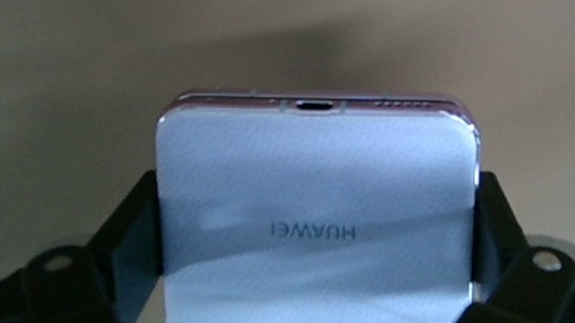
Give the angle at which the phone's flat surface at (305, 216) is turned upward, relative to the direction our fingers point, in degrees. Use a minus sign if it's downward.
0
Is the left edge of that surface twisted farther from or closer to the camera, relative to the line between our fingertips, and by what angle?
1 degree farther from the camera
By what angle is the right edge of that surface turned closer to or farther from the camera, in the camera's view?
6 degrees closer to the camera
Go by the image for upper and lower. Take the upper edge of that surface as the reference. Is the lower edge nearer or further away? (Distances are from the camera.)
further away
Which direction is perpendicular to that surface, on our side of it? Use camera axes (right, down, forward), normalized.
(-0.13, 0.39, -0.91)
